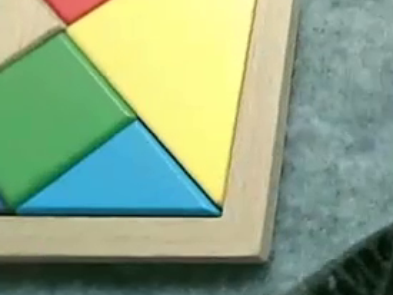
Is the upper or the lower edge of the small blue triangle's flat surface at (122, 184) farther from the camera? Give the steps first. Normal (right, down, forward): (-0.33, -0.34, -0.88)
Result: Upper
